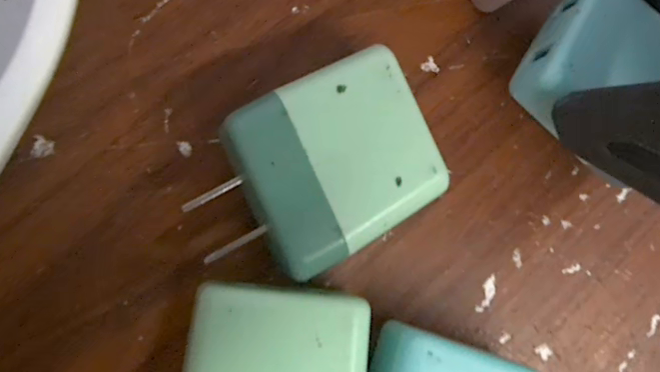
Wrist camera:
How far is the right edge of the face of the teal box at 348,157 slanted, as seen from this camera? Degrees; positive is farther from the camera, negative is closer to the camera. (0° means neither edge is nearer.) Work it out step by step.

Normal (right, down, forward): x=0.24, y=-0.01, z=-0.97
Result: 15

